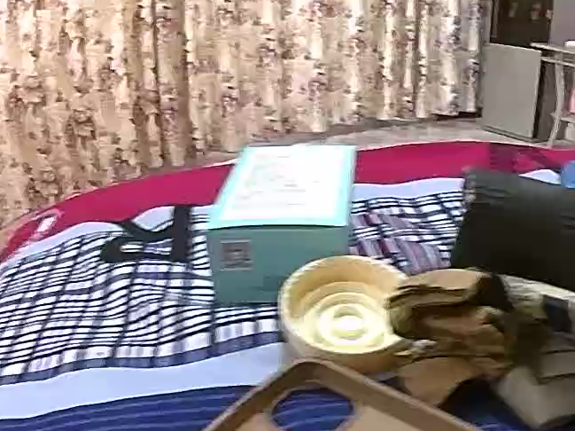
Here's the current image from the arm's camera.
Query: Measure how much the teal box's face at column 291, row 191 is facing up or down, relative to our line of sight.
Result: 64 degrees up
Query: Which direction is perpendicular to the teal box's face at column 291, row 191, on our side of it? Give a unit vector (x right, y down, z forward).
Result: (-0.07, -0.88, -0.48)
